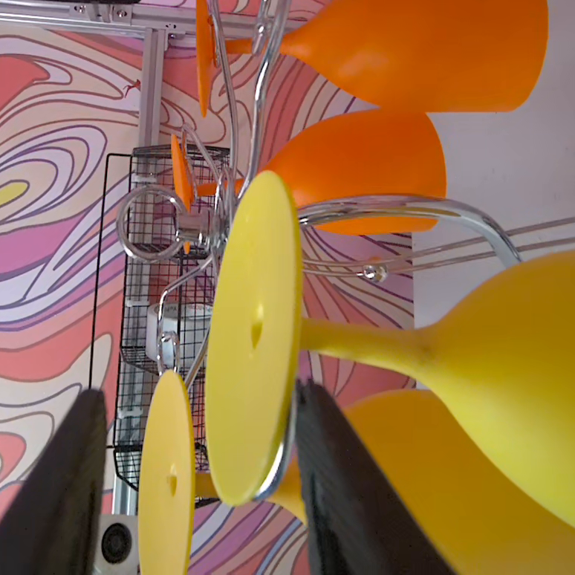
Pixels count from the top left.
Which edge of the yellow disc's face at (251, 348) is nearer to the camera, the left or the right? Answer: the right edge
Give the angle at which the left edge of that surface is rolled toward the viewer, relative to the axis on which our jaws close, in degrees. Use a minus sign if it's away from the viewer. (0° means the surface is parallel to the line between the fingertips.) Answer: -77
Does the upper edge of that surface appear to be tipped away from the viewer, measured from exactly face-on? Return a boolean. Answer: true
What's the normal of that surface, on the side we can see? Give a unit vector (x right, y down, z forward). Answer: x=-0.93, y=-0.14, z=-0.34
